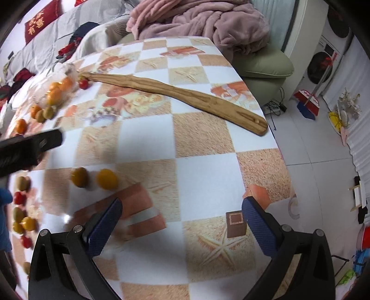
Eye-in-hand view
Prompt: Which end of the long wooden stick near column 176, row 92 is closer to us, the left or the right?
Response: Right.

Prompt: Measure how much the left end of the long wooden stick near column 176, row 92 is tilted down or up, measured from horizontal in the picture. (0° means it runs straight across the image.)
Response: Up by 16°.

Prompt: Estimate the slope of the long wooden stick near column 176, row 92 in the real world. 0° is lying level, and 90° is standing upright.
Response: 0°.

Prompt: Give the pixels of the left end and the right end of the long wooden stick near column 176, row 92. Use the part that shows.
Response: column 80, row 75 and column 267, row 129

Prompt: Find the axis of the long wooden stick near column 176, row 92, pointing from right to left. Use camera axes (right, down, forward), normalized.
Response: (-0.89, -0.41, 0.22)

